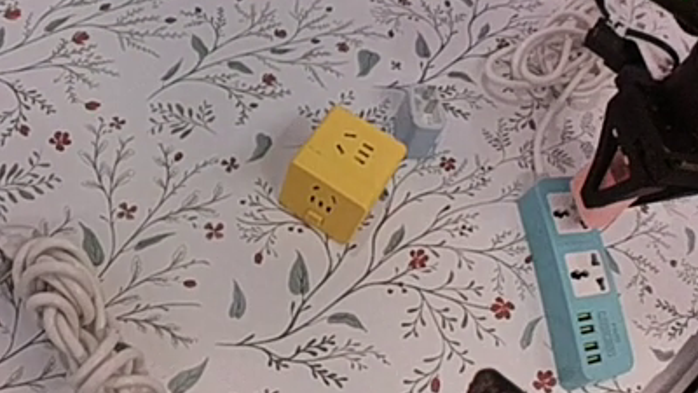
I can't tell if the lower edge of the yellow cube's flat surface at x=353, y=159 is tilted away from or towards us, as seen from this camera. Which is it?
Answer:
Towards us.
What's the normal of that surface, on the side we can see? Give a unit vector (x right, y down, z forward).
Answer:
[0.23, -0.46, -0.86]
